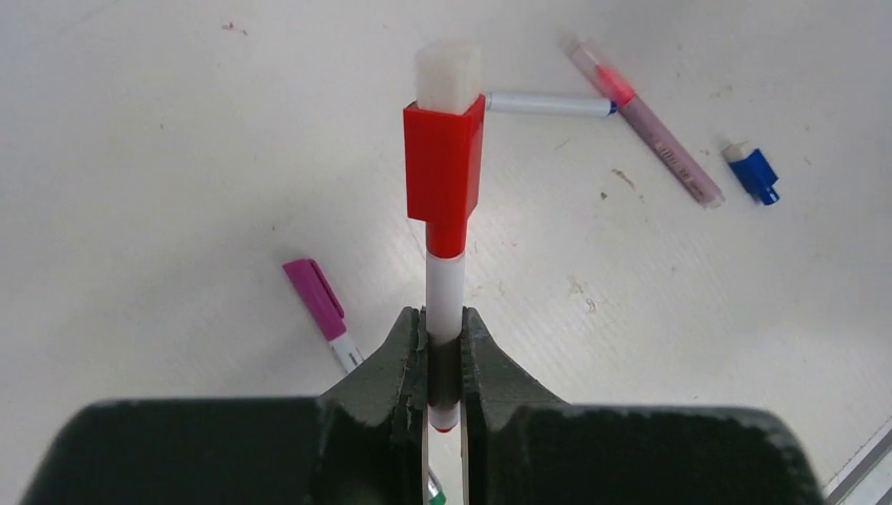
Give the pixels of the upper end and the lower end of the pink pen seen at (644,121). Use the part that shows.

(570,38) and (718,206)

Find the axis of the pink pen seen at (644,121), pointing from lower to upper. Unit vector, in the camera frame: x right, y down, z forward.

[-0.69, -0.72, -0.07]

